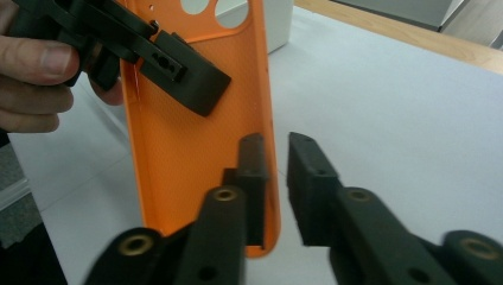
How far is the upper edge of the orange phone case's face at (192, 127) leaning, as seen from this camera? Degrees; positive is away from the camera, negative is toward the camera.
-7
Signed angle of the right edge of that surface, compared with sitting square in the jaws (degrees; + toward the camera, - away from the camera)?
14
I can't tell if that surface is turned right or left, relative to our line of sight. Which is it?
Left.
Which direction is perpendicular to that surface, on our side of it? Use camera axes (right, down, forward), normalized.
(-0.24, 0.17, -0.96)
